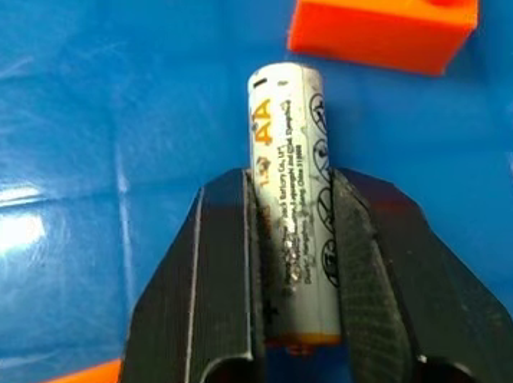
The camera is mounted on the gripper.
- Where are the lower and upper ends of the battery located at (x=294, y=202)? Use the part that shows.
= (x=309, y=348) and (x=279, y=63)
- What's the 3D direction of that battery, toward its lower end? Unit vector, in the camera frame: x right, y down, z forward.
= (0.07, 0.93, -0.35)
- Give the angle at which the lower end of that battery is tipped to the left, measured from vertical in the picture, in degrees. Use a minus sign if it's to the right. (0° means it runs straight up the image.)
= -6
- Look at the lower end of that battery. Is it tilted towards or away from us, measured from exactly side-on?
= Towards us.
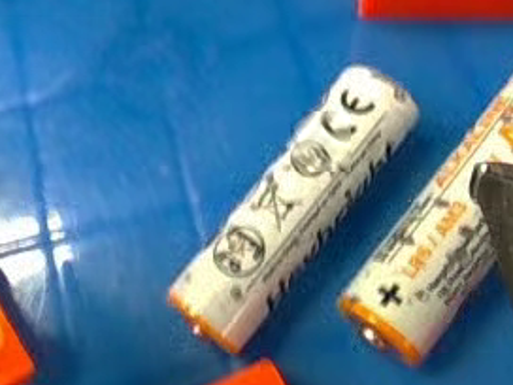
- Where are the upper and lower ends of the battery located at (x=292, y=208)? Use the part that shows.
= (x=394, y=82) and (x=194, y=330)
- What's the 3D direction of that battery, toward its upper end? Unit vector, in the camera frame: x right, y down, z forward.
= (0.62, -0.77, 0.19)
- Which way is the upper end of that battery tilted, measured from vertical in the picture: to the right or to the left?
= To the right.
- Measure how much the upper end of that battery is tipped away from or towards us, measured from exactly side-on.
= 12° away from us.
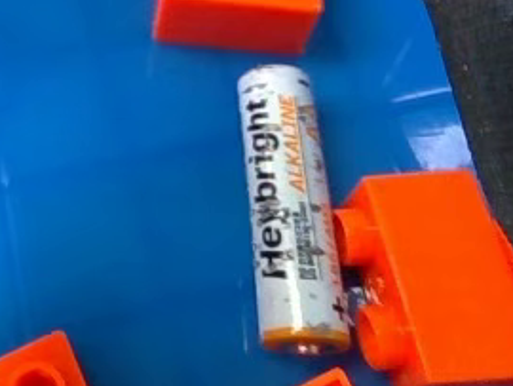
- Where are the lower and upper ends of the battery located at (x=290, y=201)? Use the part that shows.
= (x=309, y=352) and (x=273, y=66)
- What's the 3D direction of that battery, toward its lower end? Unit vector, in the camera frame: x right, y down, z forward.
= (0.06, 0.94, -0.35)
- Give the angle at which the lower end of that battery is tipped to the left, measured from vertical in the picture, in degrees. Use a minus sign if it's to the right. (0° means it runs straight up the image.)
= -7
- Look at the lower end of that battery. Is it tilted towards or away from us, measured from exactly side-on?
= Towards us.
